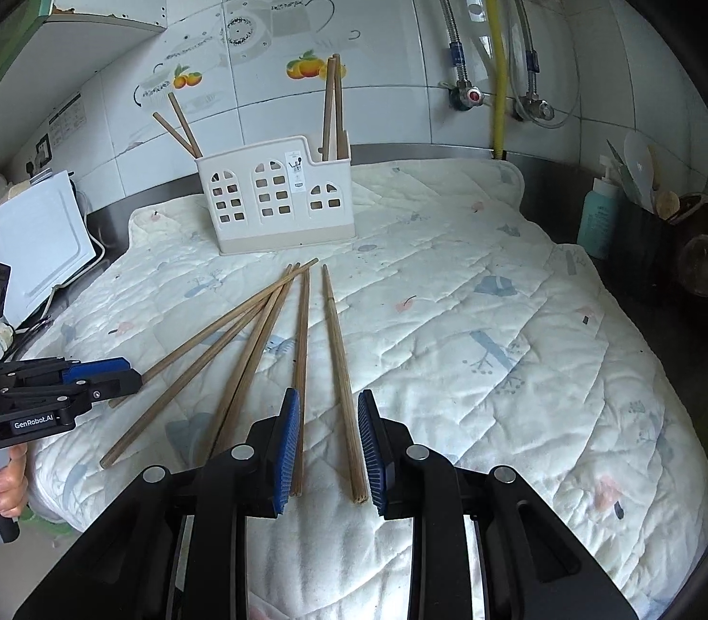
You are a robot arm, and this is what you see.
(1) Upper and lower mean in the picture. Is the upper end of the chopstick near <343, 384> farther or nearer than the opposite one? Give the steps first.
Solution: Ends: upper <323, 265>; lower <362, 502>
Axis, lower to upper (right, down, forward): x=-0.16, y=-0.56, z=0.81
Result: farther
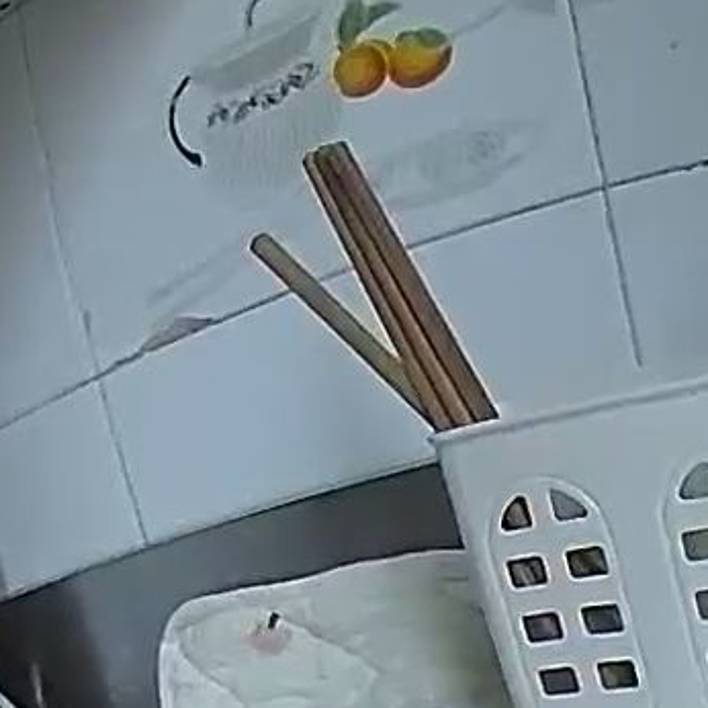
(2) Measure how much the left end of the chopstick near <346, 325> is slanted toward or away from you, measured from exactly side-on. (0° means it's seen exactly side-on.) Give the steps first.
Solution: Ends: left <254, 236>; right <438, 416>
Axis, right to left (right, down, forward): x=-0.71, y=-0.70, z=-0.04
Result: toward me by 1 degree
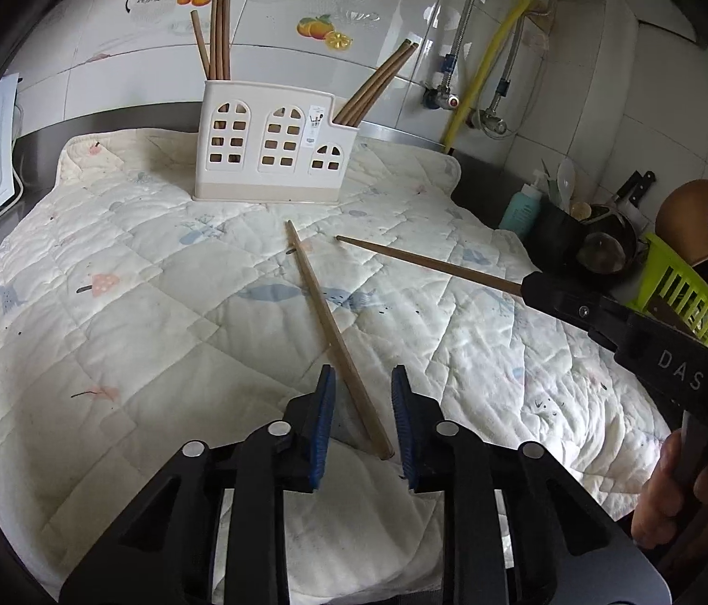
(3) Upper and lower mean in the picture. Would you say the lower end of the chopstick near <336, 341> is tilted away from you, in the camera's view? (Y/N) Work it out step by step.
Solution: Ends: lower <389, 458>; upper <288, 221>
Axis, upper to lower (right, down, forward): x=0.35, y=0.65, z=-0.68
Result: N
